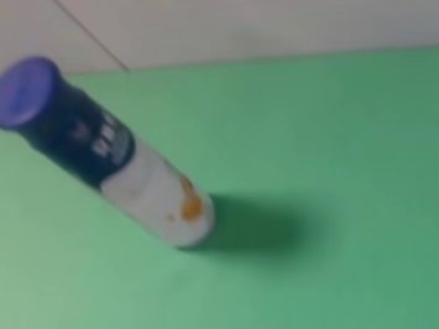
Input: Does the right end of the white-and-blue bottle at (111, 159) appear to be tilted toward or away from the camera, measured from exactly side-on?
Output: away
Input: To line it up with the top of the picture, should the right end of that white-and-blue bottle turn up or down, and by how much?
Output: turn it up by 36°
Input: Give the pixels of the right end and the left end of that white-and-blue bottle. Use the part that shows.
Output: (210, 232) and (0, 76)
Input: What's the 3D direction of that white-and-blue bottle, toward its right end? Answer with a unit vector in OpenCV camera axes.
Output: x=0.57, y=0.51, z=0.65
